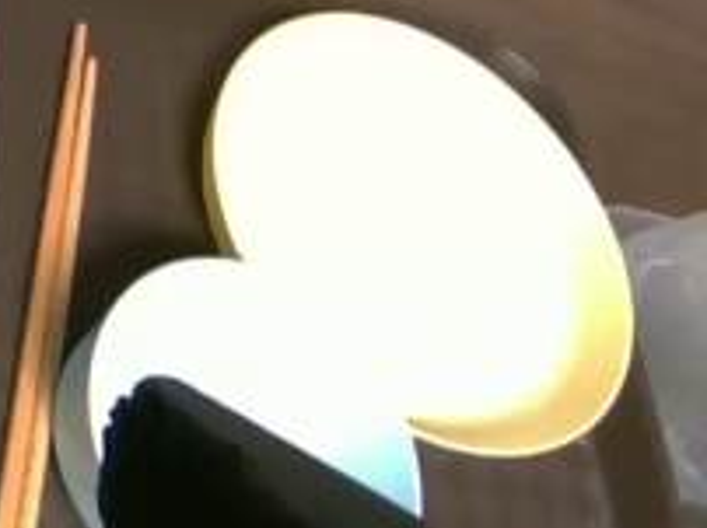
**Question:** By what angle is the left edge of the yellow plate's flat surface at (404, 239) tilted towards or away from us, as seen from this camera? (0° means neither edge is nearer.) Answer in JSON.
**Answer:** {"direction": "towards", "degrees": 43}

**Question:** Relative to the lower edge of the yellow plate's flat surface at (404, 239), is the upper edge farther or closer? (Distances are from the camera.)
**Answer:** Farther

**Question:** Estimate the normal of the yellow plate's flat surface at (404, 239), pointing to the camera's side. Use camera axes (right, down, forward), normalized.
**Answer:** [0.63, -0.28, -0.72]

